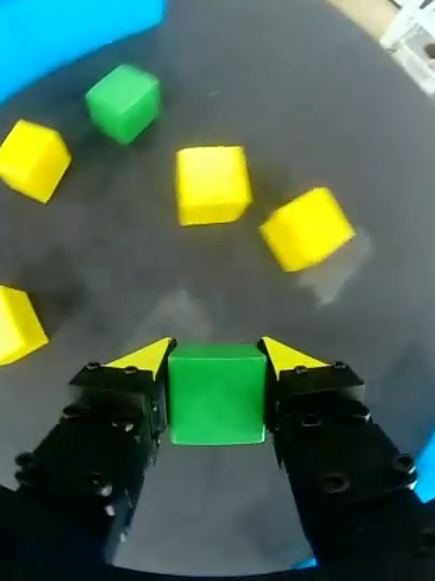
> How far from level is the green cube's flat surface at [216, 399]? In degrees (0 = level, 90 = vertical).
8 degrees.
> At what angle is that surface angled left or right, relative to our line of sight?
0 degrees.
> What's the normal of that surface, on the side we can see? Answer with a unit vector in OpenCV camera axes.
x=0.01, y=0.01, z=-1.00
